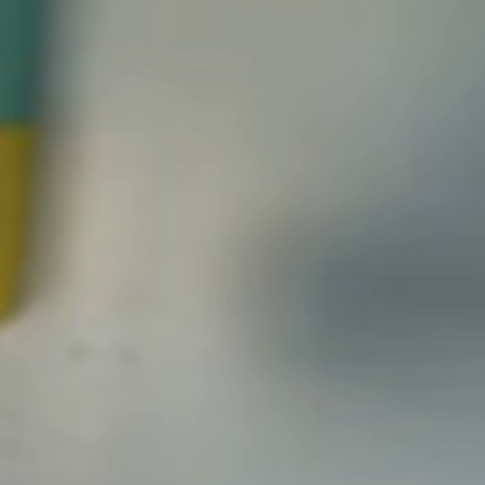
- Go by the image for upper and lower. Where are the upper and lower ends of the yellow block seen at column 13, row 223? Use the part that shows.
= column 18, row 126 and column 8, row 318
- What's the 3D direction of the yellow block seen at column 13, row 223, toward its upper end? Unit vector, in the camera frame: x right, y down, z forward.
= (0.12, -0.97, -0.23)
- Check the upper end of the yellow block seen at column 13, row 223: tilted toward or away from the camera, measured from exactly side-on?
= toward the camera
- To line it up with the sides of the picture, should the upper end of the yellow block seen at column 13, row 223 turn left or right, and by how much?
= turn it 3° left
